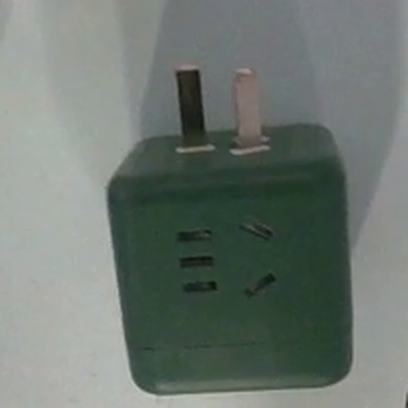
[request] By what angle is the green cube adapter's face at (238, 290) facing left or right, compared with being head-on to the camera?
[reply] 1° left
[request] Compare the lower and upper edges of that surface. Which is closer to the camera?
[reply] The upper edge
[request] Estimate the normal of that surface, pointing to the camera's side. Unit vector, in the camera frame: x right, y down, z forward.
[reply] (-0.05, 0.24, -0.97)
